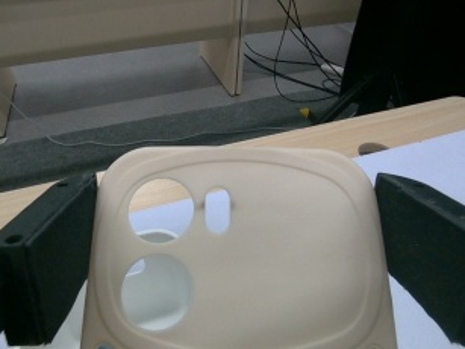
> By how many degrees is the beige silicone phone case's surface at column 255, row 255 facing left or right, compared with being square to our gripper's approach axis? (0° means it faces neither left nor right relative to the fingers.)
Left by 2°.
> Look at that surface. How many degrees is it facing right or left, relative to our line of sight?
Right by 7°.
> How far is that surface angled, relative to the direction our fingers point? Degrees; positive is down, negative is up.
-26
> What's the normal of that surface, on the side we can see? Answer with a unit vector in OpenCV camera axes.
[0.05, -0.13, -0.99]
